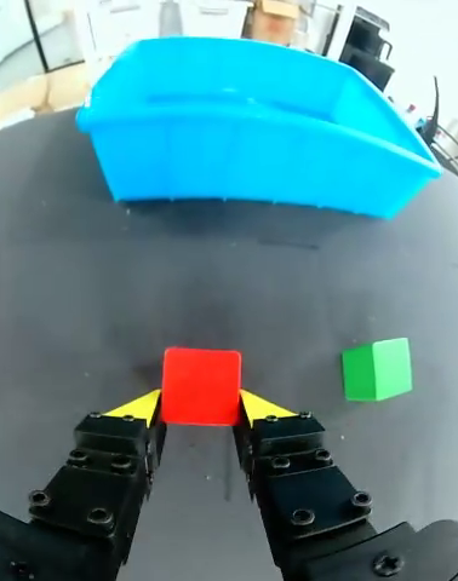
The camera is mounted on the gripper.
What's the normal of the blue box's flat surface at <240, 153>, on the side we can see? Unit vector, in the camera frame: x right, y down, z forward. x=0.04, y=0.95, z=-0.30
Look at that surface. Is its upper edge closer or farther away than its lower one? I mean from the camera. closer
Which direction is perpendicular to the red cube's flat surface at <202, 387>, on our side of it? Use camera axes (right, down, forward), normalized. x=0.10, y=-0.19, z=-0.98
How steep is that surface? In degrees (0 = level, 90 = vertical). 9 degrees
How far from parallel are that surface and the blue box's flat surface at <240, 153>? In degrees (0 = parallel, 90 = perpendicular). 84 degrees
